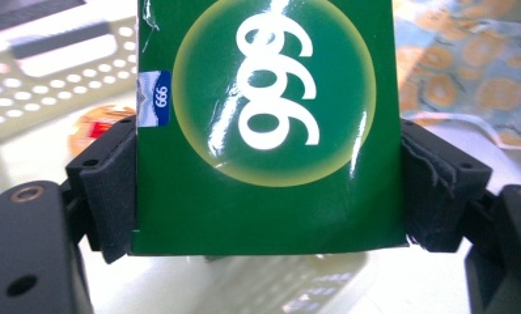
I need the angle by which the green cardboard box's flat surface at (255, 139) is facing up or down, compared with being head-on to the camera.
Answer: up by 10 degrees
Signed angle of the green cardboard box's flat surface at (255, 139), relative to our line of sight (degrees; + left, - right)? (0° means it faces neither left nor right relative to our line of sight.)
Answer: -3
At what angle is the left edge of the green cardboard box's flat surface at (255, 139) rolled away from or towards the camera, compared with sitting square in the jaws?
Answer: towards the camera by 1 degree
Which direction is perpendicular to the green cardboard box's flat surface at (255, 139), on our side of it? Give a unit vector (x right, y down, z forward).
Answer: x=0.07, y=-0.10, z=-0.99
